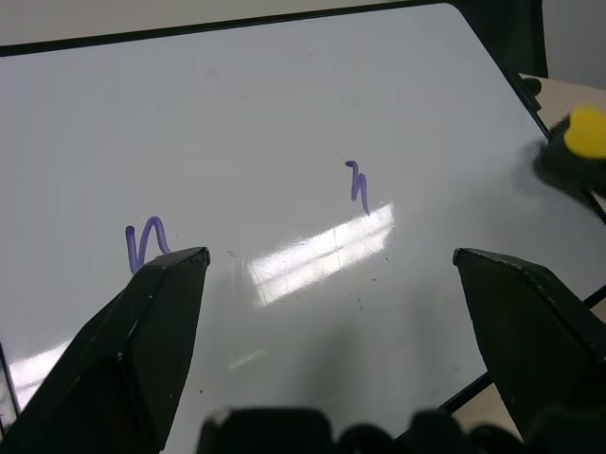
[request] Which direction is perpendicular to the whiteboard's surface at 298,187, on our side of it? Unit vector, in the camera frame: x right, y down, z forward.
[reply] [0.28, -0.36, -0.89]
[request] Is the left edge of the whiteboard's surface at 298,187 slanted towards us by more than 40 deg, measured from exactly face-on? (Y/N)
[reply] N
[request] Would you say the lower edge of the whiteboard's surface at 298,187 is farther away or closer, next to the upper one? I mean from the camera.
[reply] closer
